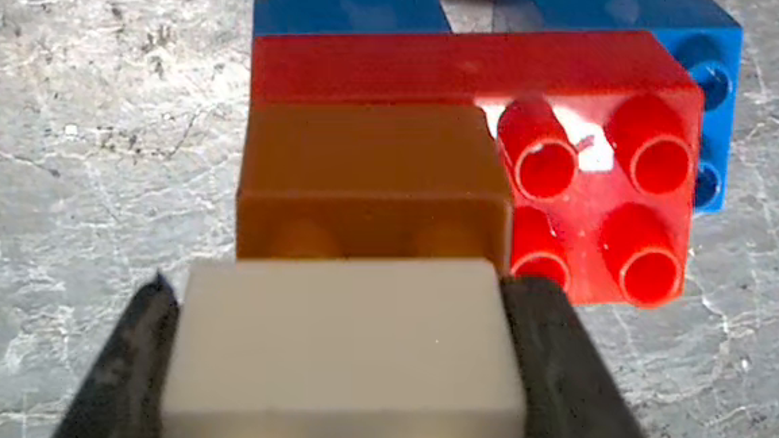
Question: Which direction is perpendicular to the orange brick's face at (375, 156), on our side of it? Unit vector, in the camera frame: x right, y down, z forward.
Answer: [0.02, -0.83, -0.56]

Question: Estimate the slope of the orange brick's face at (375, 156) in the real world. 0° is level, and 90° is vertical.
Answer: 90 degrees

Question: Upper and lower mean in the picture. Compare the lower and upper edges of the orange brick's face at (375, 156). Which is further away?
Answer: upper

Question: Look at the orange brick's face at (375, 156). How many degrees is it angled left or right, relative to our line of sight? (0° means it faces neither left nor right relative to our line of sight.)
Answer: 2 degrees right

